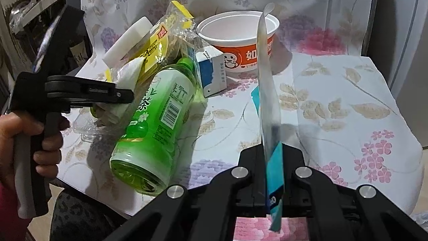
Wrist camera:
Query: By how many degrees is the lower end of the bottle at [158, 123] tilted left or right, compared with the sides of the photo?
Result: Left by 20 degrees.
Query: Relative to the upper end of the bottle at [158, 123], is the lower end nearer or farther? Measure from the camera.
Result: Nearer.
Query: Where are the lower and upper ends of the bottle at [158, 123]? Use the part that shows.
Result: [136, 191] and [186, 56]
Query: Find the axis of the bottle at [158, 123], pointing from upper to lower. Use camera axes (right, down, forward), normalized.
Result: [-0.13, 0.76, -0.64]
